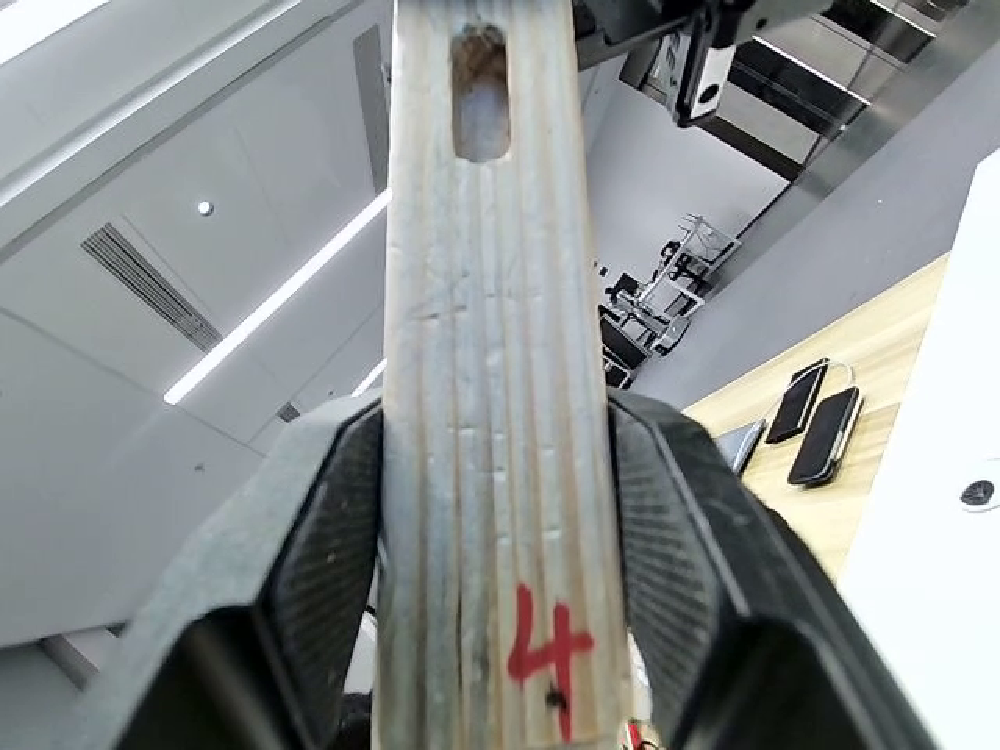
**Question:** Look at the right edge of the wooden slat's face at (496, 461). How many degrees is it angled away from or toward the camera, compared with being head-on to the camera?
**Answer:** toward the camera by 1 degree

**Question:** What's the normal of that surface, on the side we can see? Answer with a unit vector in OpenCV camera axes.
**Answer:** [0.00, -0.22, -0.97]

